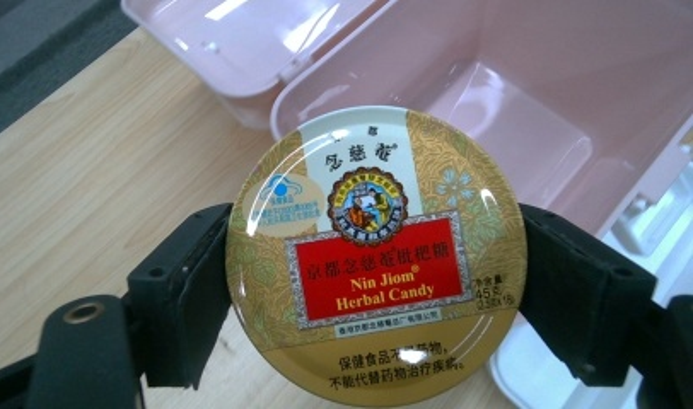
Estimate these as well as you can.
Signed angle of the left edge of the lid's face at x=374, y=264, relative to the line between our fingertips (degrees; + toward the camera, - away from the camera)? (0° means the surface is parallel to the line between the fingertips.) -1
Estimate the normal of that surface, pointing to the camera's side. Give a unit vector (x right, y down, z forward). [0.02, -0.05, -1.00]
